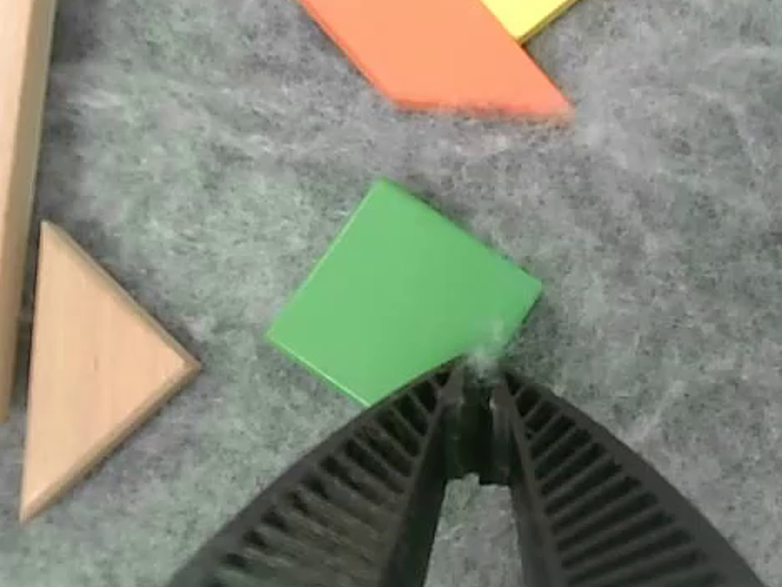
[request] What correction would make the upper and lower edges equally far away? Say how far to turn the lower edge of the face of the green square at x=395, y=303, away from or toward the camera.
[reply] turn it away from the camera by 5°
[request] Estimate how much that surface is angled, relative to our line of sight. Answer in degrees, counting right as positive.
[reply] -4
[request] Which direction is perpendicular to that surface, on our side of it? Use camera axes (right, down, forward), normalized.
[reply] (-0.08, -0.10, -0.99)
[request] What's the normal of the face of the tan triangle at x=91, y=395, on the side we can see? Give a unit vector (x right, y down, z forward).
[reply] (-0.04, -0.03, -1.00)
